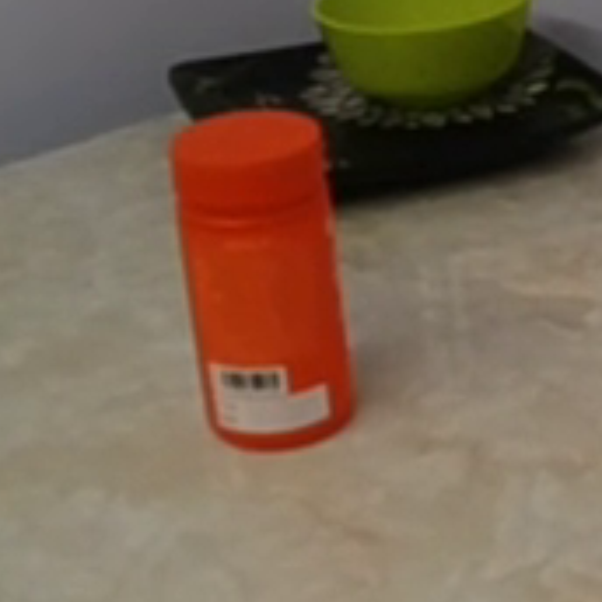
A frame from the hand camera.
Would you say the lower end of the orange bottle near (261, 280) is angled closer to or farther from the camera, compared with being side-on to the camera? farther from the camera
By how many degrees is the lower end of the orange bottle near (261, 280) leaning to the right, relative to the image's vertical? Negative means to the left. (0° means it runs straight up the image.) 10
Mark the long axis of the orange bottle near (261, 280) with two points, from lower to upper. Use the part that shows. (291, 447) and (234, 113)
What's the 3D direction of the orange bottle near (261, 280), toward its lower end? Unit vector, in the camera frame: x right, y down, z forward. x=0.15, y=0.89, z=0.43
